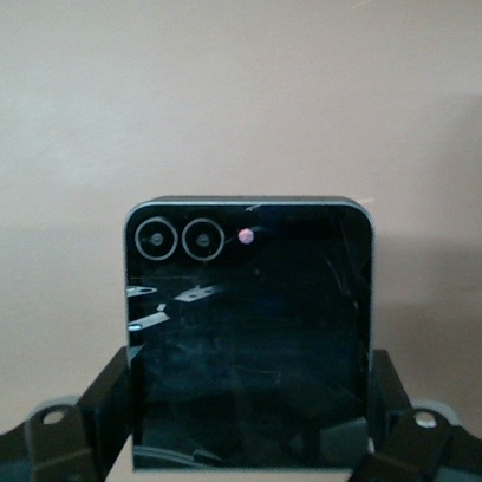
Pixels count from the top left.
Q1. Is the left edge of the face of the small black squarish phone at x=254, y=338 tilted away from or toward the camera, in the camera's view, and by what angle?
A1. 2 deg away

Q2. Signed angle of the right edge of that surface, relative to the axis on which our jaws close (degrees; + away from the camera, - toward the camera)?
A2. 2

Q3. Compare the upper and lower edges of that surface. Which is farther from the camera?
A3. Lower

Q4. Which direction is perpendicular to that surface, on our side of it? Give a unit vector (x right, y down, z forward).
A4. x=-0.06, y=0.15, z=-0.99

